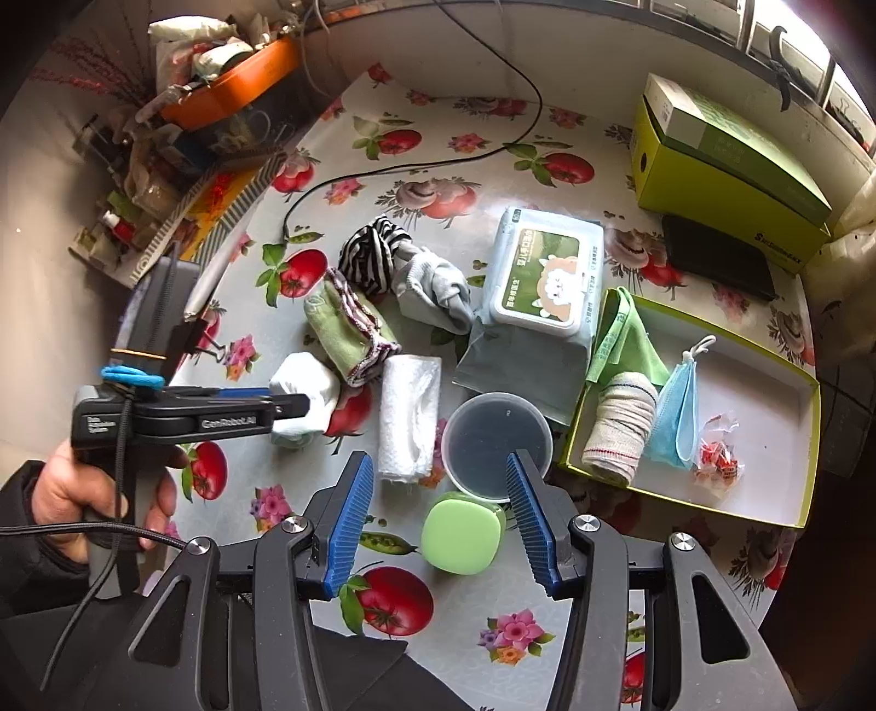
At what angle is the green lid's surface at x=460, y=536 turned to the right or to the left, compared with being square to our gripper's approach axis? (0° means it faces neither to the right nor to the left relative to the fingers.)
Left by 12°.
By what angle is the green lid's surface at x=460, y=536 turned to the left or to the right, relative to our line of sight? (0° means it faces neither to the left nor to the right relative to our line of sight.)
Left by 6°.
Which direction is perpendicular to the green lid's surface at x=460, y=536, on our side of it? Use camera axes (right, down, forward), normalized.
x=-0.17, y=-0.36, z=-0.92
